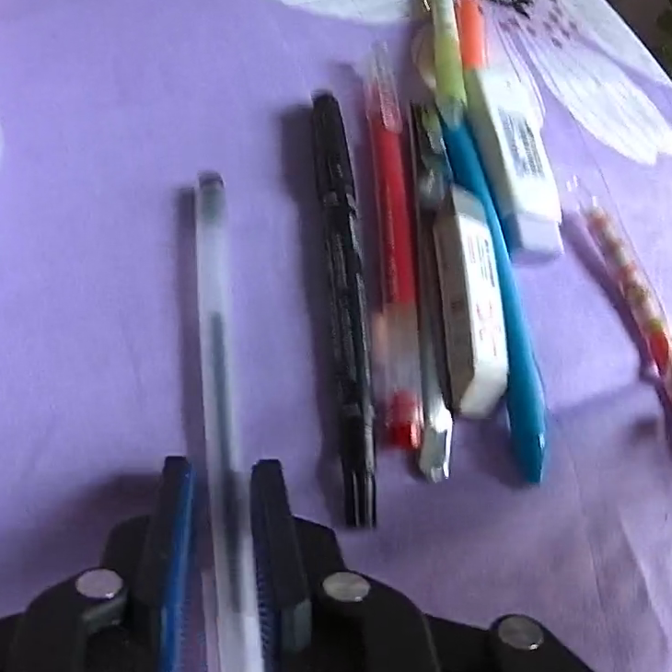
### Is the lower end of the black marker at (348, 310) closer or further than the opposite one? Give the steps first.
Ends: lower (360, 529); upper (324, 92)
Axis, upper to lower (right, down, forward): (0.06, 0.93, -0.36)
Result: Closer.

